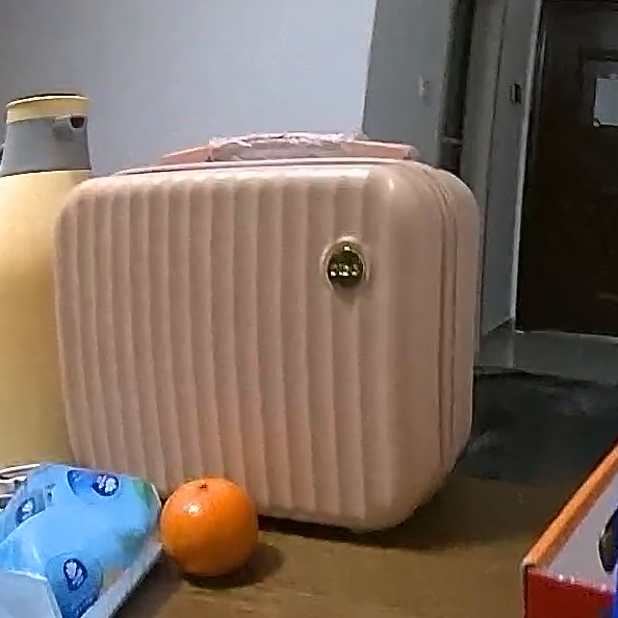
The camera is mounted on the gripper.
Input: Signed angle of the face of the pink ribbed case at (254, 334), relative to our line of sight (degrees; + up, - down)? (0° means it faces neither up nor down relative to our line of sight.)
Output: -12
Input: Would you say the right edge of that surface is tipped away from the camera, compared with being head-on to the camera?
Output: No
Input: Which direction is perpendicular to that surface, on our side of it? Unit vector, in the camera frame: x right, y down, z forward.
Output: x=-0.45, y=0.15, z=-0.88
